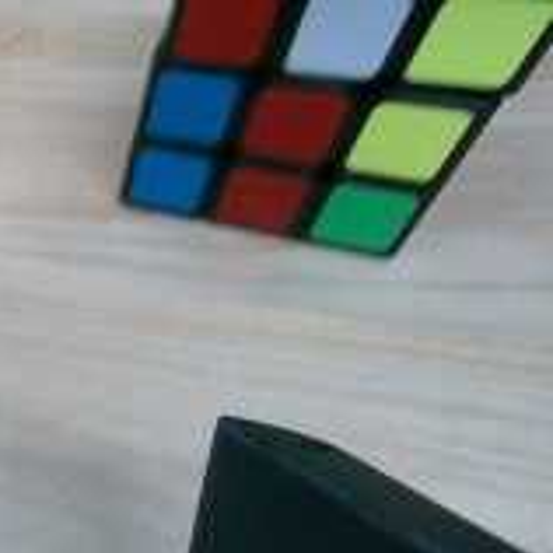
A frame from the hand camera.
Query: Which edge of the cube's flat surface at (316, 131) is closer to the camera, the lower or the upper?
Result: The upper edge.
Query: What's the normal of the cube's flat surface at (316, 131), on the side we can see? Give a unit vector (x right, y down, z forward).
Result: (-0.13, 0.68, -0.72)
